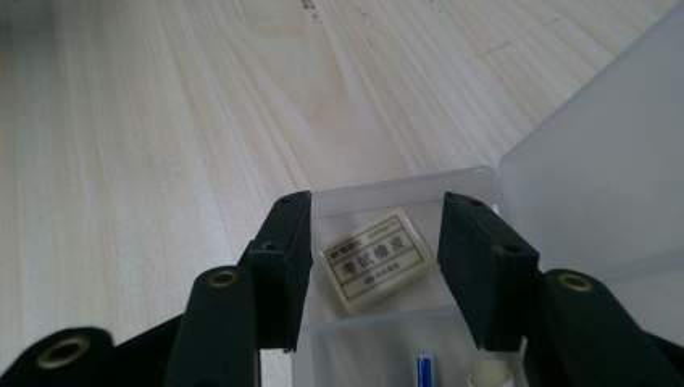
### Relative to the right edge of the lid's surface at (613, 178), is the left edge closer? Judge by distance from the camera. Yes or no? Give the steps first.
Normal (right, down, forward): (-0.99, 0.10, -0.08)
Result: no

